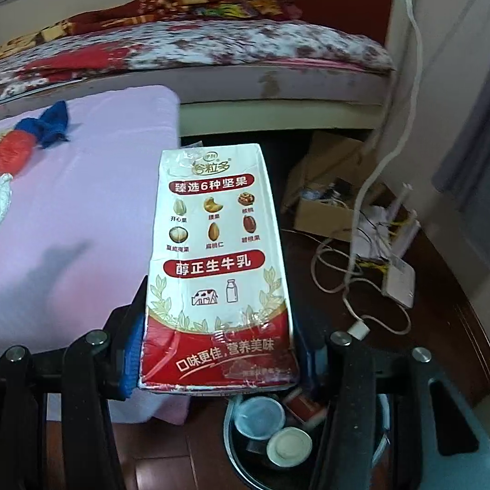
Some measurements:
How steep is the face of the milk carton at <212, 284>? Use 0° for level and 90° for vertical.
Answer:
12°.
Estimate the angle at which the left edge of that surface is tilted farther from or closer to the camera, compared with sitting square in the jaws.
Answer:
Farther from the camera by 6°.
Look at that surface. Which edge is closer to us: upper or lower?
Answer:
The lower edge.
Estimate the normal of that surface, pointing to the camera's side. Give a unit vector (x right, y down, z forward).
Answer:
x=-0.02, y=-0.48, z=-0.88
